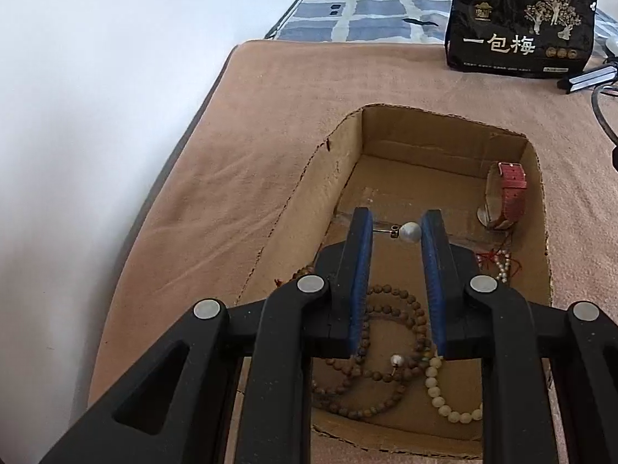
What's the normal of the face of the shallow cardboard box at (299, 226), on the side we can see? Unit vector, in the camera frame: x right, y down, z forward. [0.86, 0.11, -0.50]
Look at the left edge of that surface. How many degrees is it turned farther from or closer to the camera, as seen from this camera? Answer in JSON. {"direction": "closer", "degrees": 58}
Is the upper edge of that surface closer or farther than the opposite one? Closer
